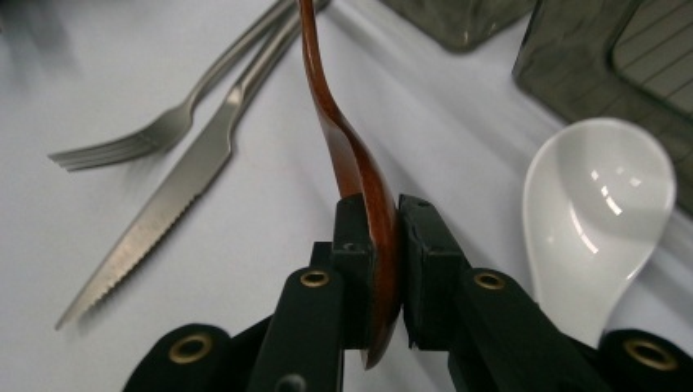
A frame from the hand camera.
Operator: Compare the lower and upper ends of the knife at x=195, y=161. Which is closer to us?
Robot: the lower end
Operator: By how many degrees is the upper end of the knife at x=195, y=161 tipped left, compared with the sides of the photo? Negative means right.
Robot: -35
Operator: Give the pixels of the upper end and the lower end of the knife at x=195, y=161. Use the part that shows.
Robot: x=301, y=13 and x=72, y=335
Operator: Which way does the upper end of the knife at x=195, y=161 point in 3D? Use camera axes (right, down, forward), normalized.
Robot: (0.41, -0.83, 0.37)
